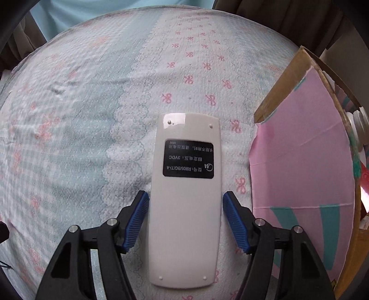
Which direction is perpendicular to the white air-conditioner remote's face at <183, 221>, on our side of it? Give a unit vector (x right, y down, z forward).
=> (0.06, -0.44, -0.90)
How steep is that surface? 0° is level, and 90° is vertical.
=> 7 deg
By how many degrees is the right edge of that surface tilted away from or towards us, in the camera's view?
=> 3 deg away from us
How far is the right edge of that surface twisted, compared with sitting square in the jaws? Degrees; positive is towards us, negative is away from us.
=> -4
